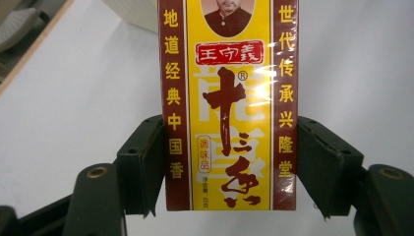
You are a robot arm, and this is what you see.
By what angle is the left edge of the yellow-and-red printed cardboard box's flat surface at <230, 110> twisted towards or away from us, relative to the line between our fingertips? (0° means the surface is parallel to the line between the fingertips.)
3° away from us

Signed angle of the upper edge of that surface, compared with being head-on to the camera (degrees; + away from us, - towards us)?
-4

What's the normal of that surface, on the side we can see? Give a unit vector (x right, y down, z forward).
(-0.04, 0.10, -0.99)

